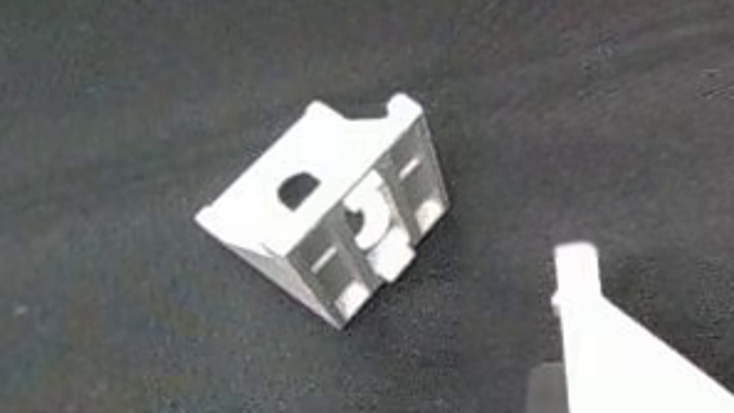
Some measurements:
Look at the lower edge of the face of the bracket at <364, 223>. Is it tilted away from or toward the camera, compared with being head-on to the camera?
away
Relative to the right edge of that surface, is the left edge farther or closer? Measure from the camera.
closer
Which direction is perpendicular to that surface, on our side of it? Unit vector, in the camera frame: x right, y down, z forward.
[0.71, 0.53, -0.45]
